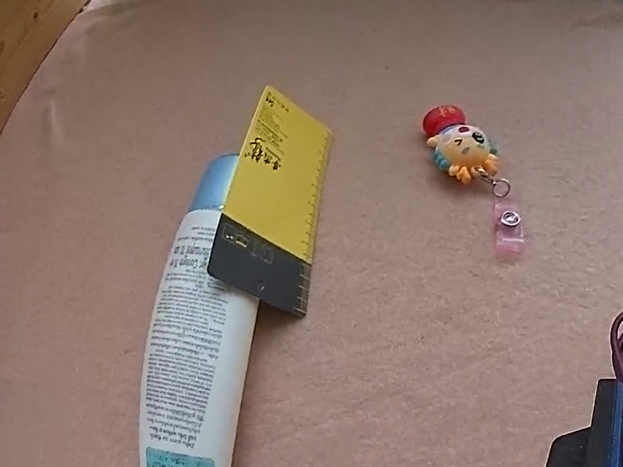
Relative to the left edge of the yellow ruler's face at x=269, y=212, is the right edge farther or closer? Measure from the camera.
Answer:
Farther
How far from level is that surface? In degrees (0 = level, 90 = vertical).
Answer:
52 deg
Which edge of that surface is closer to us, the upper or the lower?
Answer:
The lower edge
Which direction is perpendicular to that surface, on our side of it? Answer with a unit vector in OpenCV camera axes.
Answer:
[0.66, -0.29, -0.70]
